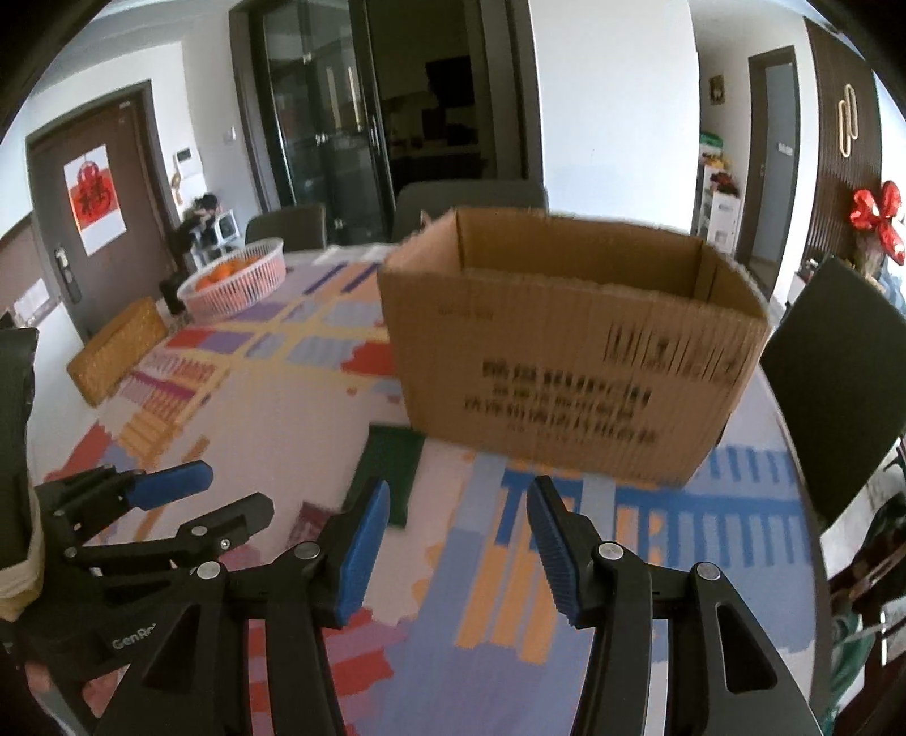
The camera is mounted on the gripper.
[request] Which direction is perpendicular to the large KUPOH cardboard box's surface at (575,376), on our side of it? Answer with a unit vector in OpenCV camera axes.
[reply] (-0.37, 0.63, -0.69)
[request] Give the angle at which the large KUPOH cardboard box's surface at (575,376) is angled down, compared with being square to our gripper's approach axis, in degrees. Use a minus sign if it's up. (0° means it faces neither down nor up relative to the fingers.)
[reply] 31
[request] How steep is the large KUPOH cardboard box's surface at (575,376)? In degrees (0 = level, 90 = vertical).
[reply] 90°
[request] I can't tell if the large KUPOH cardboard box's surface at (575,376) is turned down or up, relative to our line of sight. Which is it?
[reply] down
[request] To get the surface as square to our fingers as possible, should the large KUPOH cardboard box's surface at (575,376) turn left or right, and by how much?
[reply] turn it right by 24°
